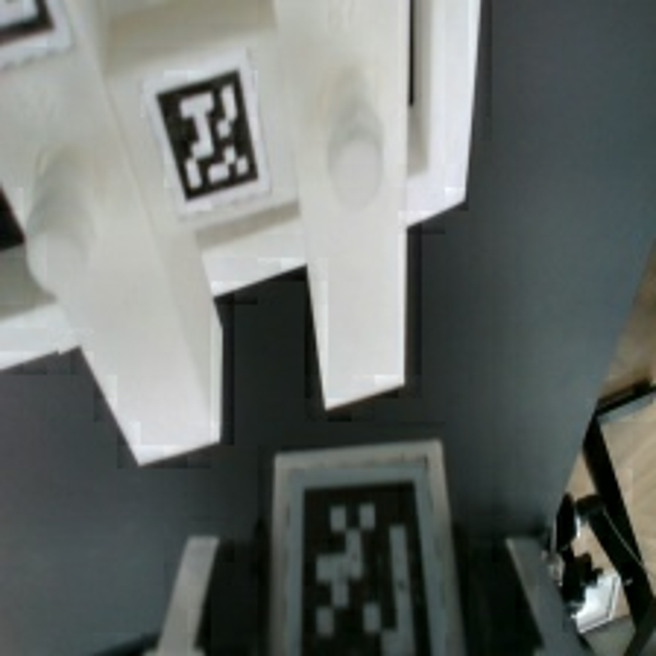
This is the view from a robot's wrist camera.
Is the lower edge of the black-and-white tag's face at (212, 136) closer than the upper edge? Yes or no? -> no
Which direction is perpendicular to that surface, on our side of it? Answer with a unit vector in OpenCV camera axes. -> (0.17, 0.74, -0.65)
